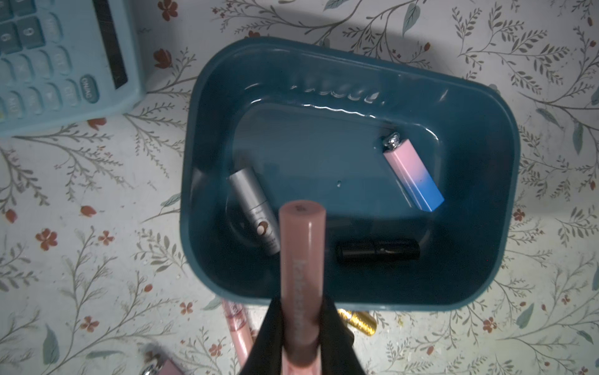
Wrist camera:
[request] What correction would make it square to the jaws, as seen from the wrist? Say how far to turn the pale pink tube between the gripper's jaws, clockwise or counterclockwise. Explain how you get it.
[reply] Ends: upper (302, 200); lower (300, 367)
Axis, lower to upper (right, down, forward): (0.01, -0.99, -0.15)
Fingers: (0.00, -0.45, 0.89)
Result: Turn it 1° counterclockwise.
